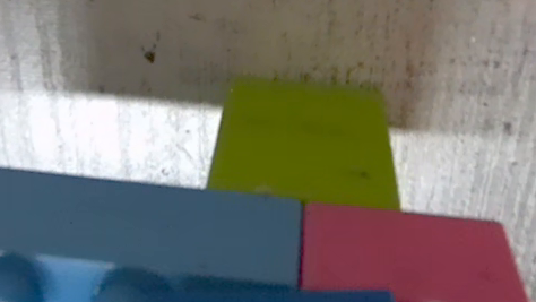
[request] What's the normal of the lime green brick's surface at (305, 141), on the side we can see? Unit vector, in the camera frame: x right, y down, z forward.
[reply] [0.09, -0.85, -0.52]
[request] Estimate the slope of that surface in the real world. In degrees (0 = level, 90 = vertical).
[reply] 88 degrees
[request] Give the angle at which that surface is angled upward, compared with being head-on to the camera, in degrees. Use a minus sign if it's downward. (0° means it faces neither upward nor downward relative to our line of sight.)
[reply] 59
